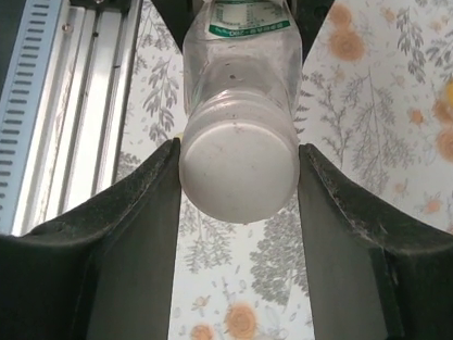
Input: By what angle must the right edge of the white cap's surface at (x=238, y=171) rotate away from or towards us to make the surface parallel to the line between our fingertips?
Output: Turn it 2 degrees towards us.
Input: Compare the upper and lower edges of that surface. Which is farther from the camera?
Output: Lower.
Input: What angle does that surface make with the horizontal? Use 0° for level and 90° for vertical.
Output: 40 degrees.
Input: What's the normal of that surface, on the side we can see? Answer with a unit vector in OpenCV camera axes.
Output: [-0.01, 0.48, -0.88]
